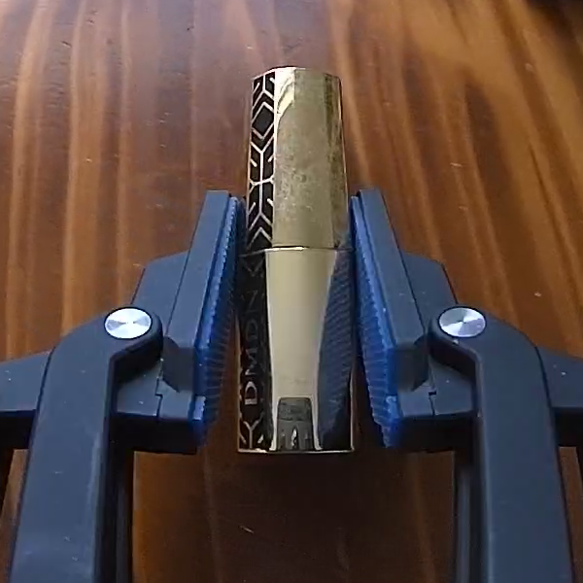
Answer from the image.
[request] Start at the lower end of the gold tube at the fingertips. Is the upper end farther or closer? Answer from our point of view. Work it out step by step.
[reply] Ends: upper (296, 67); lower (292, 453)
Axis, lower to upper (right, down, forward): (0.01, -0.97, 0.24)
Result: farther
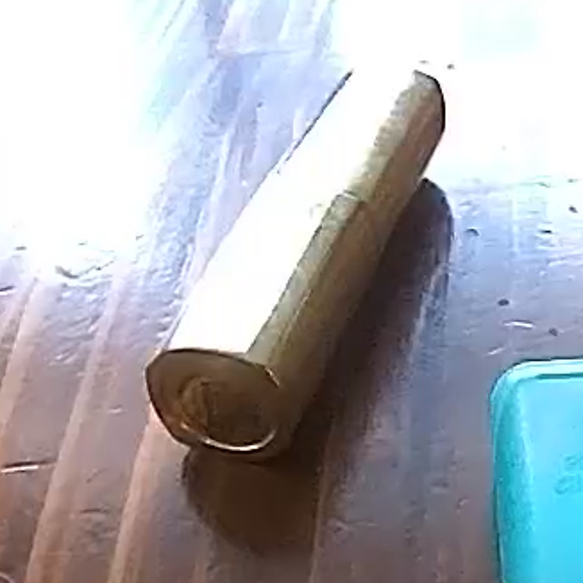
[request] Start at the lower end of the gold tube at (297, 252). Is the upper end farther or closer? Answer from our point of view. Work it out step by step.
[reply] Ends: upper (411, 64); lower (191, 445)
Axis, lower to upper (right, down, forward): (0.35, -0.65, 0.67)
Result: farther
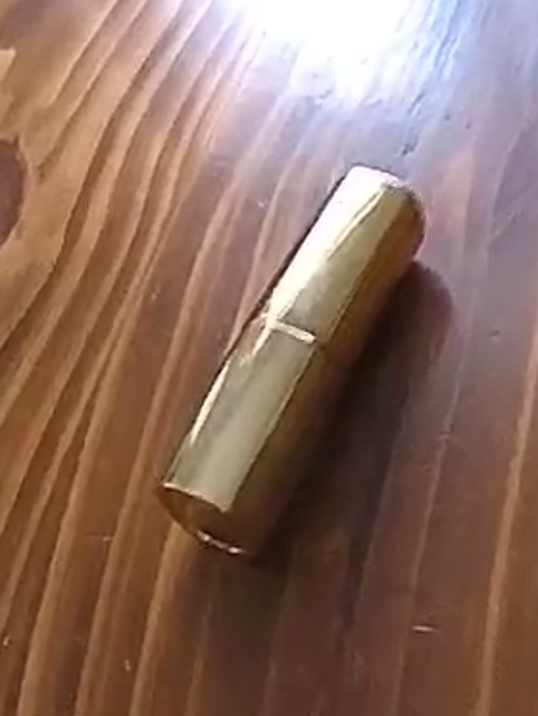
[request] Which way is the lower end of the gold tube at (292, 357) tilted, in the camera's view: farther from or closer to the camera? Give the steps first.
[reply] Ends: lower (198, 538); upper (398, 180)
Axis, upper to lower (right, down, forward): (-0.48, 0.76, -0.43)
Result: closer to the camera
